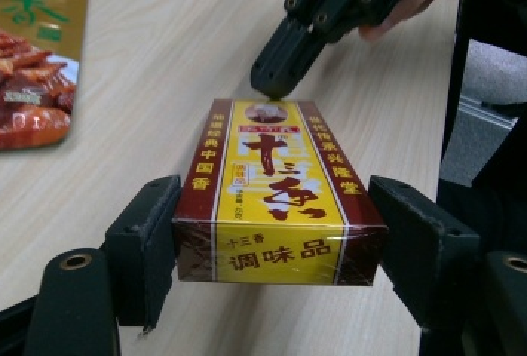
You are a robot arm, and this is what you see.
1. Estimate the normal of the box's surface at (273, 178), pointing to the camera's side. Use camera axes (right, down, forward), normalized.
[0.05, -0.87, -0.48]
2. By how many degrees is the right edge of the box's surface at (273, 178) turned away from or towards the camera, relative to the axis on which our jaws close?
1 degree away
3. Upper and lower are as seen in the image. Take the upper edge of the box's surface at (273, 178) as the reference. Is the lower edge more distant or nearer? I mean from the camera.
nearer
